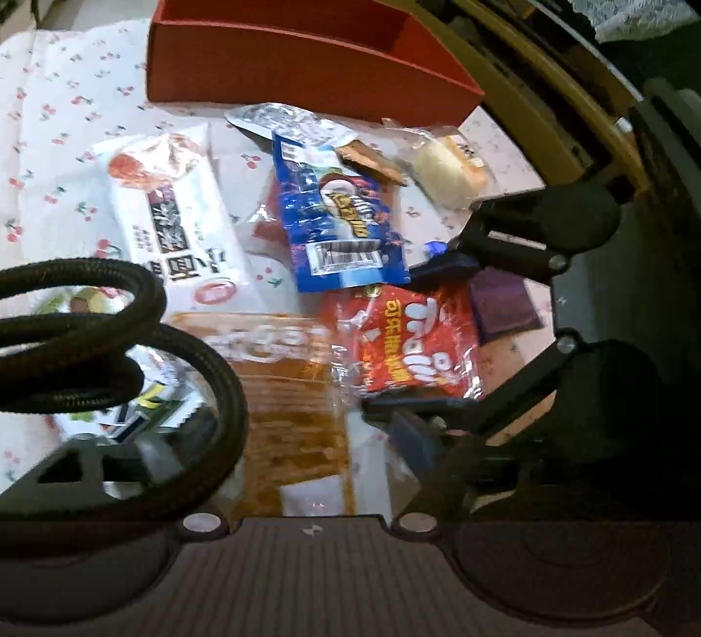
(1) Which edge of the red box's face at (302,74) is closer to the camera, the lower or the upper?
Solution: The upper edge
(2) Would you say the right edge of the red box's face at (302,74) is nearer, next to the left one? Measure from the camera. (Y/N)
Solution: N
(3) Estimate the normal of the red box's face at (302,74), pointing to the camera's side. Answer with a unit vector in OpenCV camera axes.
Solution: [0.24, 0.92, -0.32]
